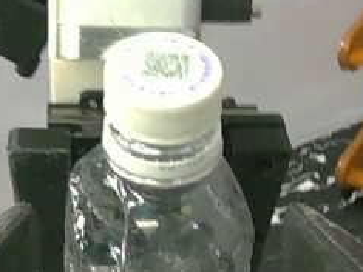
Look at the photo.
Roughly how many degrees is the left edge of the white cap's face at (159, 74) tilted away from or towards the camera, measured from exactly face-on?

0°

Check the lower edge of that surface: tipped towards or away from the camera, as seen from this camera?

towards

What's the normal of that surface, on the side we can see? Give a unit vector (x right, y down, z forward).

(0.02, -0.72, -0.70)

